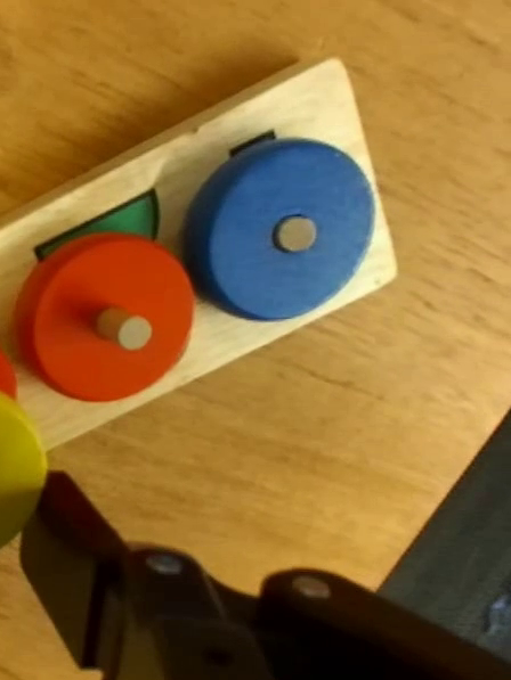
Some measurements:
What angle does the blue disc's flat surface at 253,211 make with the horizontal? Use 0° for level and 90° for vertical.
10 degrees.

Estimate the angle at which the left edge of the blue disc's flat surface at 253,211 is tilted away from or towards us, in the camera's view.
Towards by 21 degrees.

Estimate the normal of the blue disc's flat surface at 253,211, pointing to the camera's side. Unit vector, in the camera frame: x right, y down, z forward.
x=0.37, y=0.20, z=-0.91

